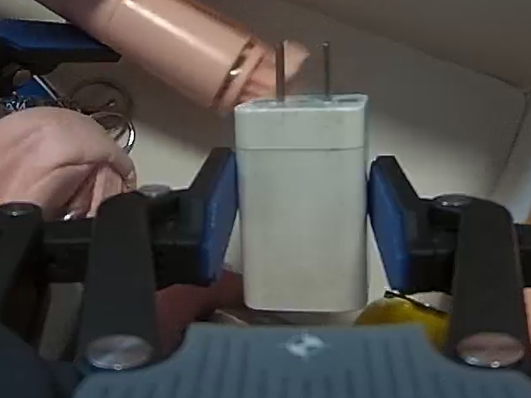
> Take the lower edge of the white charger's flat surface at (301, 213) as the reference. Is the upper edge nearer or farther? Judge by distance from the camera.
nearer
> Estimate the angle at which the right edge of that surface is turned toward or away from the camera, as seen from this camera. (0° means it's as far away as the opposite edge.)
toward by 5 degrees
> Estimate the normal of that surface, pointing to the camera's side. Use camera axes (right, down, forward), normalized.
x=-0.14, y=0.13, z=-0.98
